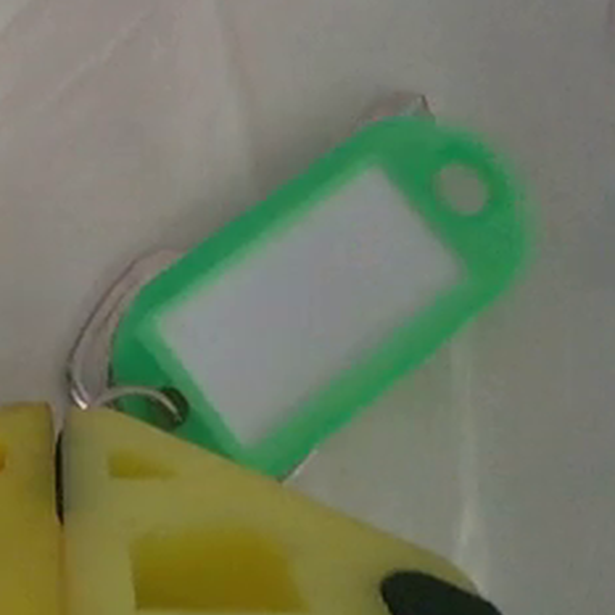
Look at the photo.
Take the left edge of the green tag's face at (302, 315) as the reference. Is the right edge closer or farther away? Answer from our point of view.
farther away
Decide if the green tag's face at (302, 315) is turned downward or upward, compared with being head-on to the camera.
upward
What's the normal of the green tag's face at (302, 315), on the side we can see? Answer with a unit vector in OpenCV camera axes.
[0.39, -0.16, -0.91]
